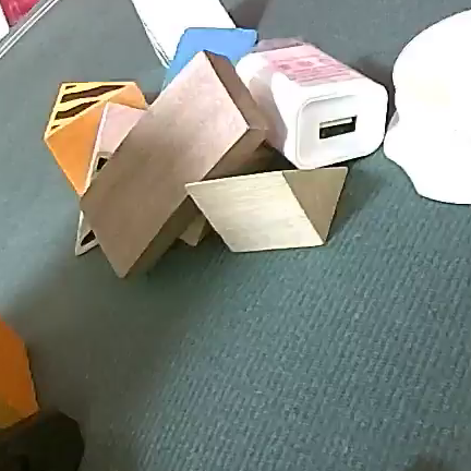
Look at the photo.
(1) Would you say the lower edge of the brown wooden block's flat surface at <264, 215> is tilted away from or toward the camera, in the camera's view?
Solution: away
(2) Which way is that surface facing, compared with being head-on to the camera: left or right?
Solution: left
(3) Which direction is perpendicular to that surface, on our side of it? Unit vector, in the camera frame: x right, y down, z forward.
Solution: [-0.34, 0.69, -0.64]
